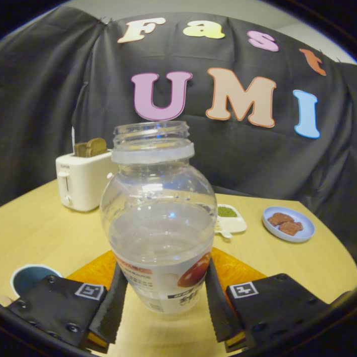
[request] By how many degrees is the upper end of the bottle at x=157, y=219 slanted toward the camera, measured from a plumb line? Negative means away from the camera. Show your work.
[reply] Ends: upper x=148, y=122; lower x=171, y=313
Axis, lower to upper (right, down, forward): x=-0.08, y=-1.00, z=-0.03
Up: x=0.09, y=-0.93, z=-0.35
Result: -20
